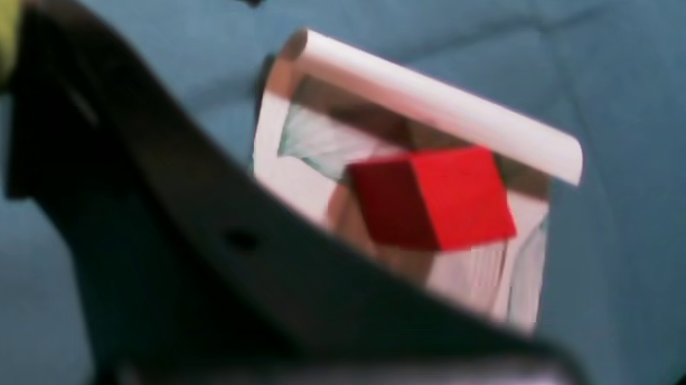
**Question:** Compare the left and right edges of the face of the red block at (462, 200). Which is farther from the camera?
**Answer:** The right edge.

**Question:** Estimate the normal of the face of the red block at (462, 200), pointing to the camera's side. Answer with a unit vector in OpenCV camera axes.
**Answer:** (0.55, 0.00, -0.84)

